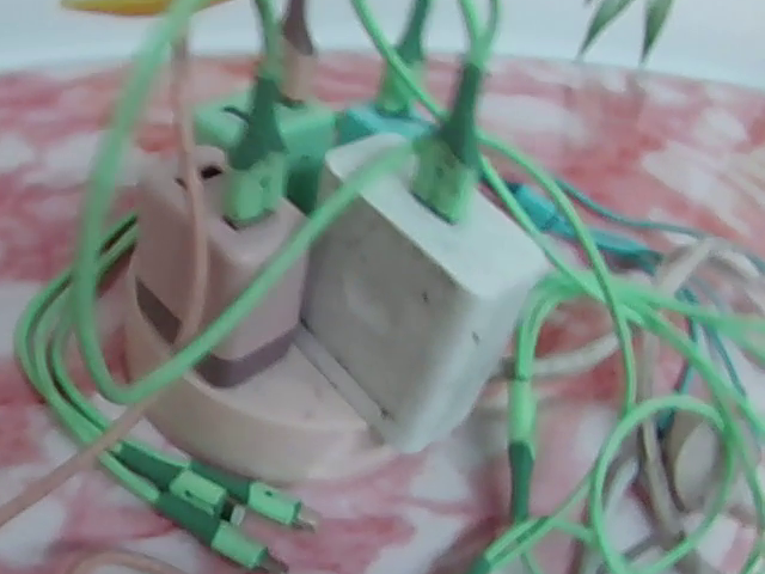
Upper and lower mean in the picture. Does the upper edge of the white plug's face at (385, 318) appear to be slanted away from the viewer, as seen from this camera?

Nope.

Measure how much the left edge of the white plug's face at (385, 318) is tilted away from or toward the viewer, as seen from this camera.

Away by 43 deg.

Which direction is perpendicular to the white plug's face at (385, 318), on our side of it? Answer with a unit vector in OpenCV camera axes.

[-0.64, 0.33, -0.69]

